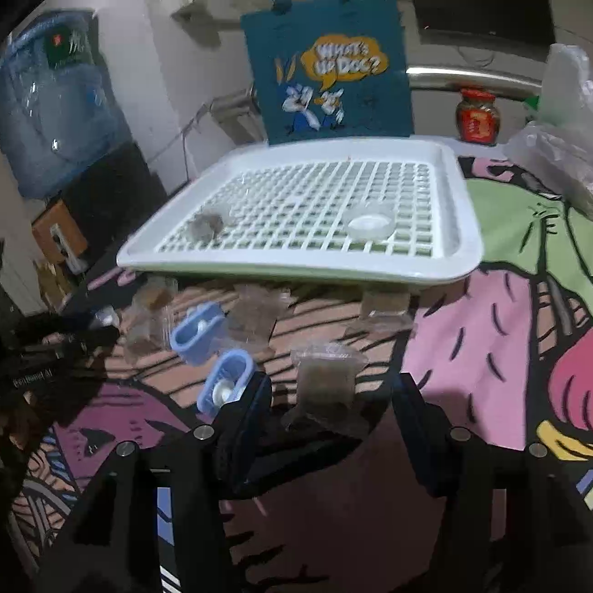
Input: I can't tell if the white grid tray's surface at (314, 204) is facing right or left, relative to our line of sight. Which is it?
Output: left
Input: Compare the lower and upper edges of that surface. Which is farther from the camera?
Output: the upper edge
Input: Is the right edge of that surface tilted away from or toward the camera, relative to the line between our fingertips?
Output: toward the camera
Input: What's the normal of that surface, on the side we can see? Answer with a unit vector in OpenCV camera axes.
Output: x=-0.24, y=-0.68, z=-0.69
